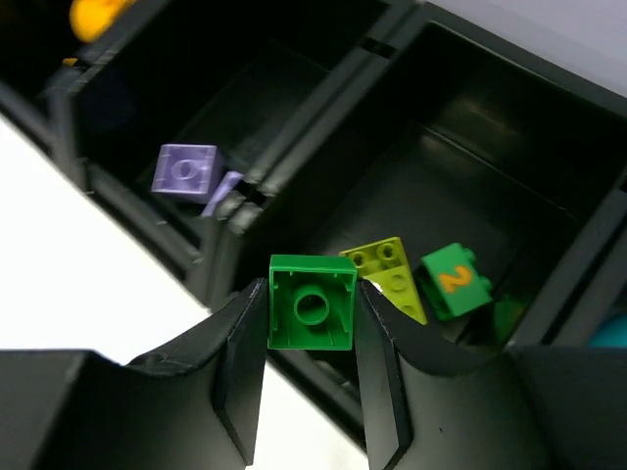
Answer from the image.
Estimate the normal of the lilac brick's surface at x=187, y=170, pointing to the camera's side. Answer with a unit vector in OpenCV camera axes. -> [-0.01, -0.25, -0.97]
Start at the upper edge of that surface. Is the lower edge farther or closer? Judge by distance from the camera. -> closer
